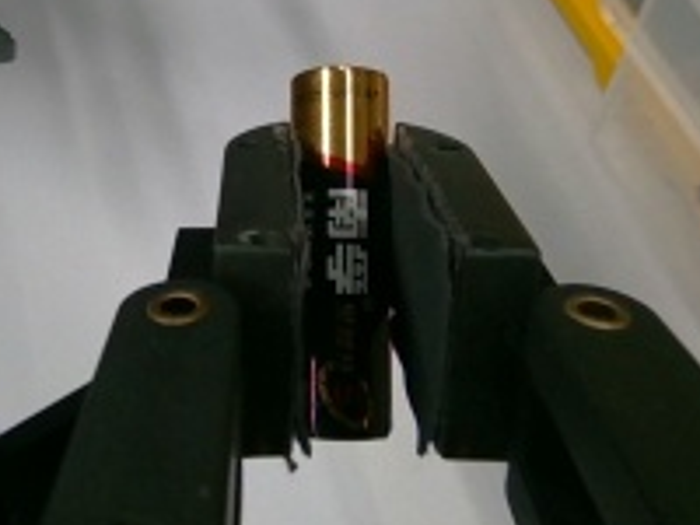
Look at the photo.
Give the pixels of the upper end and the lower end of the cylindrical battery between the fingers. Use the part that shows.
(346, 67) and (350, 439)
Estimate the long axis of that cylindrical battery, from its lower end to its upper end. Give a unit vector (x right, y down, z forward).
[0.00, -0.99, 0.16]
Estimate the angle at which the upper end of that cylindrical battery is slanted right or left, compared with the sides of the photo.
Left by 1 deg.
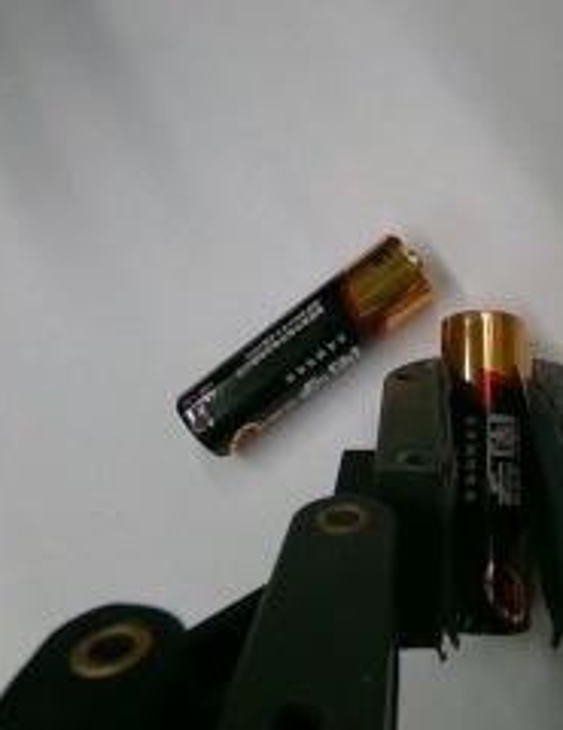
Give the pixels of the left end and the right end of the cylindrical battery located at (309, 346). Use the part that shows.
(194, 434) and (420, 262)
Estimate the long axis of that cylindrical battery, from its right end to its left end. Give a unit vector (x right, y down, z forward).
[-0.78, 0.61, 0.14]
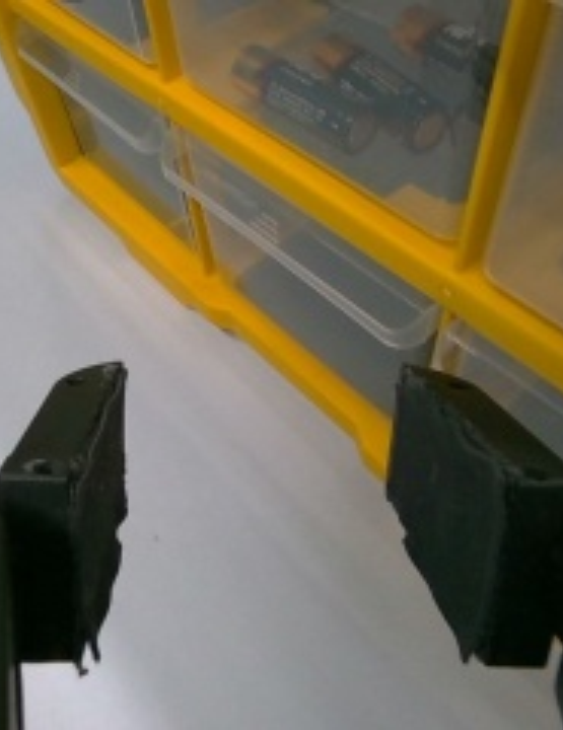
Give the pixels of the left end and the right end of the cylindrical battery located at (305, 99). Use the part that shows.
(236, 60) and (373, 137)
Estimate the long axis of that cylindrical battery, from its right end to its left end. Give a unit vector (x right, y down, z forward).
[-0.66, -0.60, 0.44]
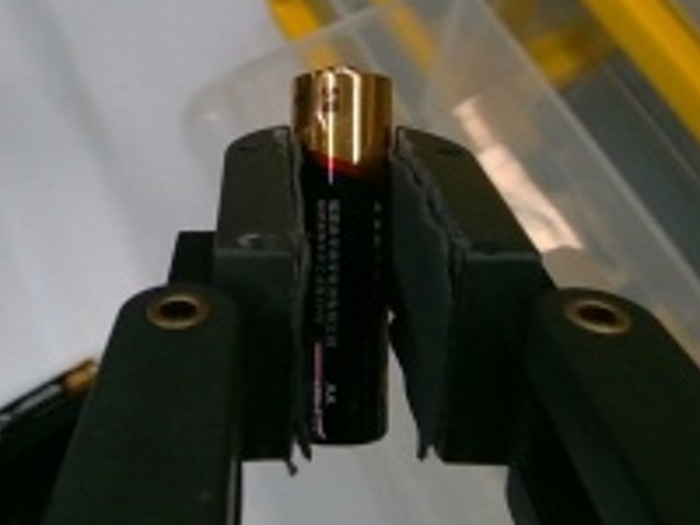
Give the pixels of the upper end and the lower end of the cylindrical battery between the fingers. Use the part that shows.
(343, 67) and (347, 443)
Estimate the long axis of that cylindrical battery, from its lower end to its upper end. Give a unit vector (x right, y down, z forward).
[0.00, -1.00, 0.01]
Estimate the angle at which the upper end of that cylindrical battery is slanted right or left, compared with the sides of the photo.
Left by 1 deg.
